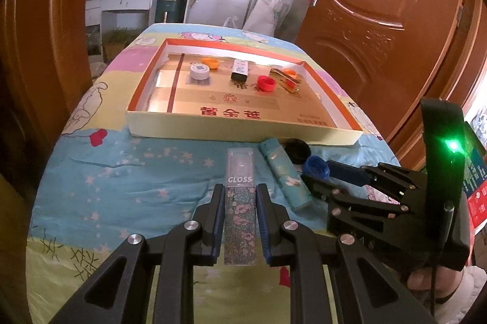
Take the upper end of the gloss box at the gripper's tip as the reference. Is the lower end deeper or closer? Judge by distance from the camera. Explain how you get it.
Ends: lower [241, 265]; upper [239, 147]
Axis, upper to lower (right, down, forward): (0.03, 0.88, -0.48)
Result: closer

